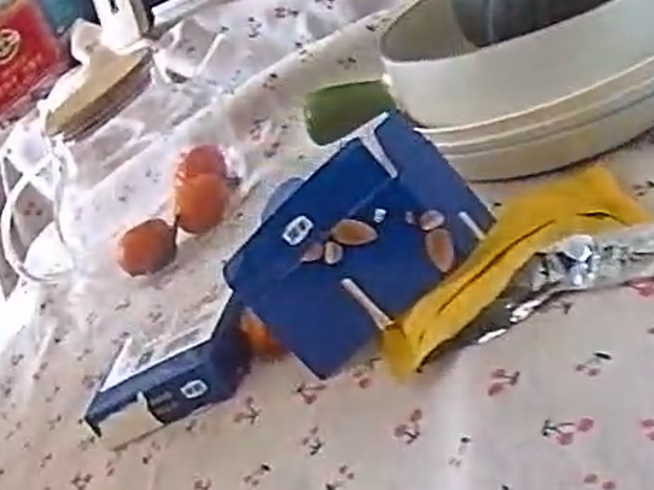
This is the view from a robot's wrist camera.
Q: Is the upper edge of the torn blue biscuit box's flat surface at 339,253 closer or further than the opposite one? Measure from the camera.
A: Closer
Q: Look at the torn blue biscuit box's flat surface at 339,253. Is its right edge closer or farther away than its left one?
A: Closer
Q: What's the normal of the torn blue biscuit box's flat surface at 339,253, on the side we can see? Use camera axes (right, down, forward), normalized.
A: x=-0.28, y=0.39, z=-0.88
